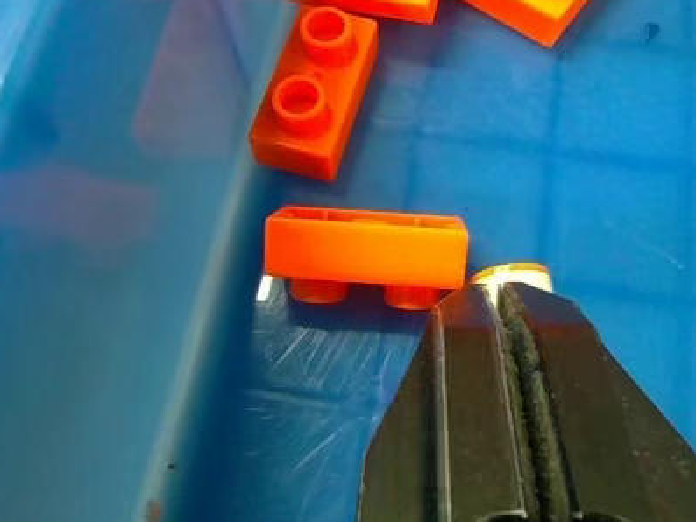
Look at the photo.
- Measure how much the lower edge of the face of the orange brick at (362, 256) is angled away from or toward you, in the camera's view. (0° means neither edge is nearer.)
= 6 deg away from me
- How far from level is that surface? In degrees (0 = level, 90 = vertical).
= 27 deg
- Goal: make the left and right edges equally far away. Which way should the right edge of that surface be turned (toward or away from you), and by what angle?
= turn it 2 deg away from me
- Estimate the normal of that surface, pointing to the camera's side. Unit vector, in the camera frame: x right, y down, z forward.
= x=-0.06, y=0.11, z=-0.99
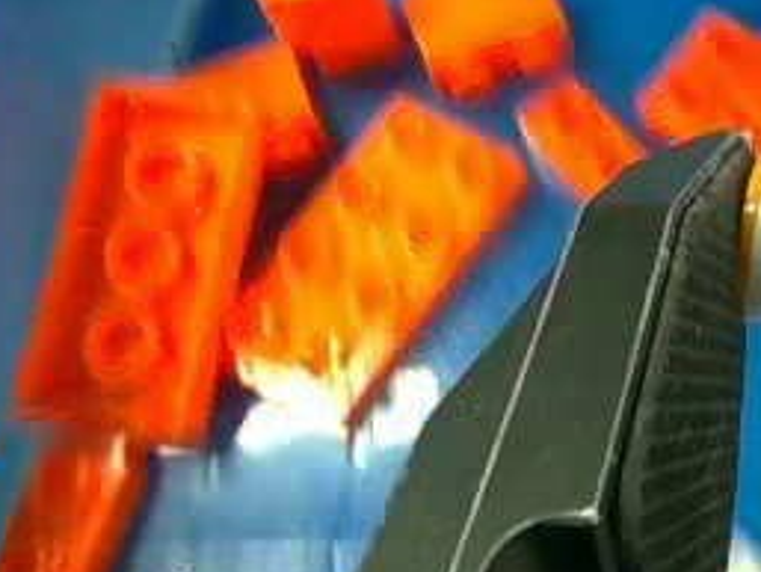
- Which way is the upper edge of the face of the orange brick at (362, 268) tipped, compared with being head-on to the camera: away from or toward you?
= away from me
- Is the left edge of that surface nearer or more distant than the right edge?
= more distant
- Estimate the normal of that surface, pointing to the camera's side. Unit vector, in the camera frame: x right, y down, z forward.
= x=-0.17, y=-0.35, z=-0.92
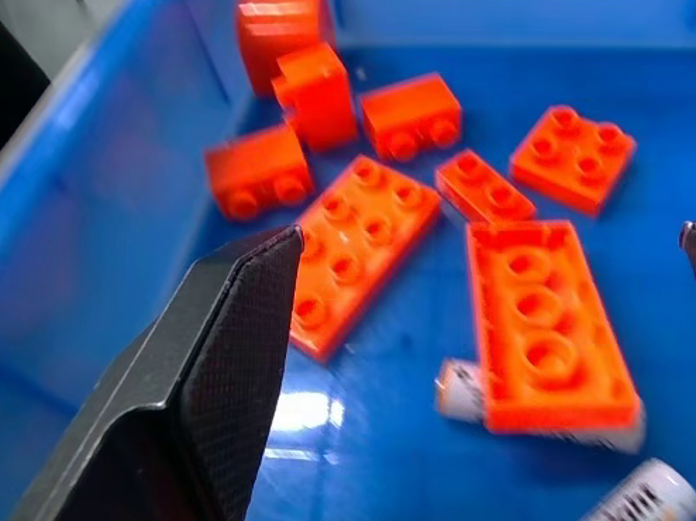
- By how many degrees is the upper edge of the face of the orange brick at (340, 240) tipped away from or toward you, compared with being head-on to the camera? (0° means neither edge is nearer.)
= 33 deg away from me
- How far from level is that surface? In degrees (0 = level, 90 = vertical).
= 2 deg
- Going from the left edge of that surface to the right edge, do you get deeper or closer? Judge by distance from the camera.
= closer
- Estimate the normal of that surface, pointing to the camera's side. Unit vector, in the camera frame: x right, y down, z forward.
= x=-0.11, y=-0.51, z=-0.85
